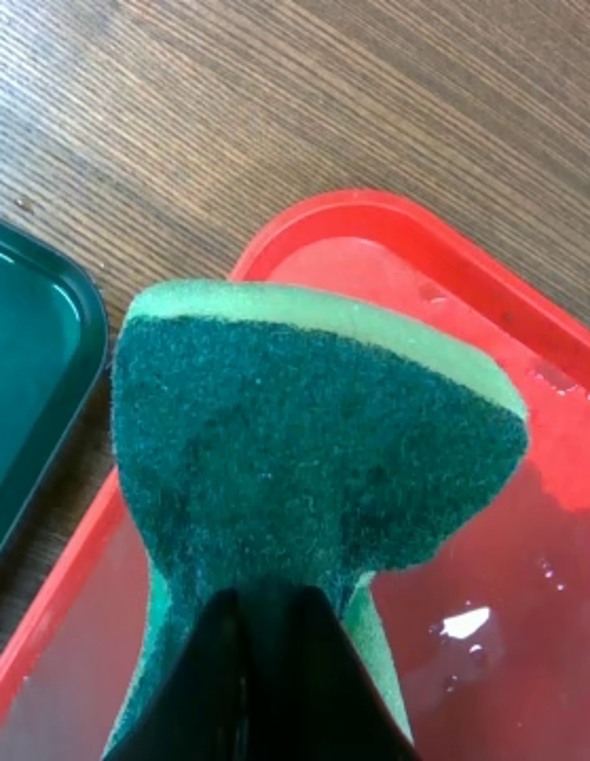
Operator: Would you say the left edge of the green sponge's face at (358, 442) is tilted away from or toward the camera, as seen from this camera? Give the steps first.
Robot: Normal (right, down, forward): [0.24, 0.33, -0.91]
Result: toward the camera
